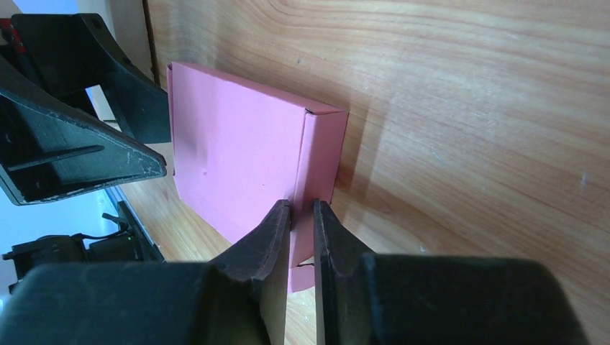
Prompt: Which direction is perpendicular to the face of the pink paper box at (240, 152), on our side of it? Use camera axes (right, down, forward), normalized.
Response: x=-0.68, y=0.22, z=-0.70

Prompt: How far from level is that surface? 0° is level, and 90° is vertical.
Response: 4 degrees

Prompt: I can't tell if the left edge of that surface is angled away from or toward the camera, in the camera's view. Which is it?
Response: Away

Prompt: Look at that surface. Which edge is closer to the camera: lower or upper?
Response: Upper

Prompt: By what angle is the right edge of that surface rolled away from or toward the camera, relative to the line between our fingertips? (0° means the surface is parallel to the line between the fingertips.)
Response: 43 degrees toward

